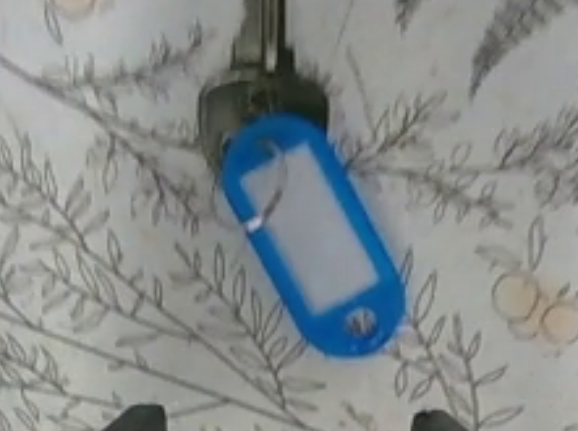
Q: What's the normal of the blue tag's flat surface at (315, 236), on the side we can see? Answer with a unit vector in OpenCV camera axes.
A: (-0.05, 0.11, -0.99)
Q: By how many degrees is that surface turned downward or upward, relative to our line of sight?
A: 7° down
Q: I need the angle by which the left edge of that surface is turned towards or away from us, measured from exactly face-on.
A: 1° away
